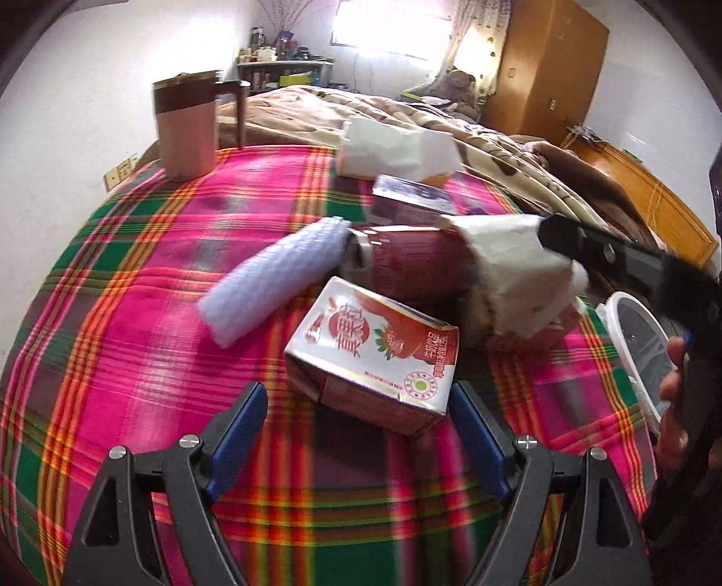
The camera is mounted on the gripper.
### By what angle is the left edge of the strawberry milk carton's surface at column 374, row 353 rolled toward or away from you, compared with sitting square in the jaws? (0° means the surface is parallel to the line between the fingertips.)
11° toward

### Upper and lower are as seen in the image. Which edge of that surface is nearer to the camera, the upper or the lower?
lower

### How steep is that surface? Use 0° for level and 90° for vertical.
2°

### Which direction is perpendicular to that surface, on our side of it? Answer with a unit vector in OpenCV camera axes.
(0.21, -0.65, -0.73)

